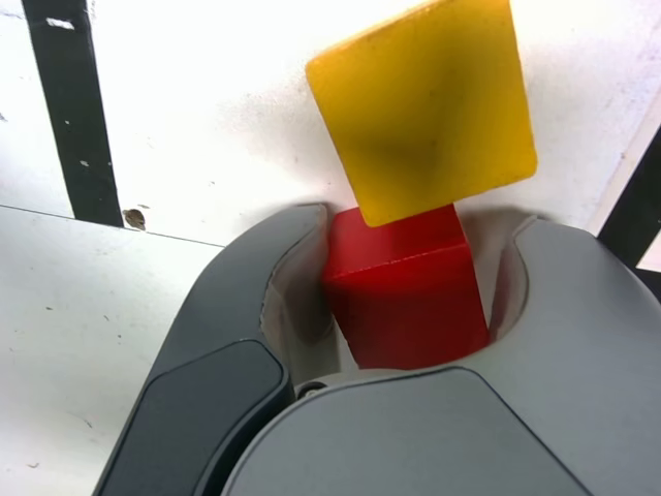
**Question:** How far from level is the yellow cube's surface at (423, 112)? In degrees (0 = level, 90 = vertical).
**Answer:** 0 degrees

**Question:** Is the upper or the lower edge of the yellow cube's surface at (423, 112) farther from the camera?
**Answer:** lower

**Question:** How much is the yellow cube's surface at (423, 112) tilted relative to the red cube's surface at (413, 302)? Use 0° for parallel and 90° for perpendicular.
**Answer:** 3 degrees

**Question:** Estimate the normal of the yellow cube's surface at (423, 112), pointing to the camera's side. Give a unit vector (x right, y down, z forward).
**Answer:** [-0.10, 0.51, -0.85]

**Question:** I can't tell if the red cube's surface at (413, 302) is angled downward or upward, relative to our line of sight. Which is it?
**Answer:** down

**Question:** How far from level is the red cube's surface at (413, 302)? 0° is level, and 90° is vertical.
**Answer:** 3 degrees

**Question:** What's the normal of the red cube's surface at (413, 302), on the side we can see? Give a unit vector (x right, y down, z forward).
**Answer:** [-0.06, 0.52, -0.85]

